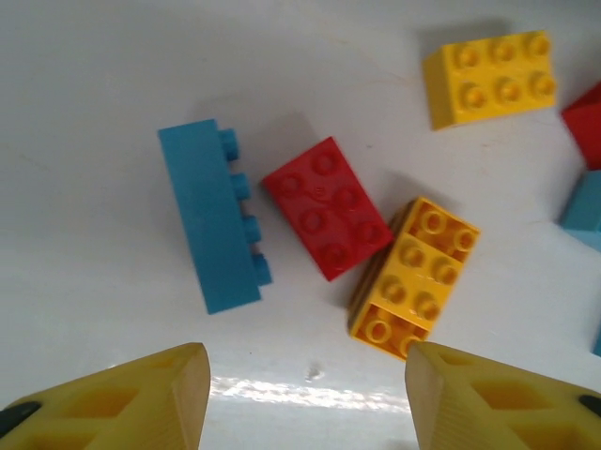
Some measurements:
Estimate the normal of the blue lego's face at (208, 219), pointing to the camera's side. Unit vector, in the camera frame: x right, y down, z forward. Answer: [0.16, 0.06, -0.99]
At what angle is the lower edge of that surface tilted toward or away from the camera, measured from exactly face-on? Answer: away by 3°
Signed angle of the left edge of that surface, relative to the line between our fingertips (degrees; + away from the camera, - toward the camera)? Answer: -10
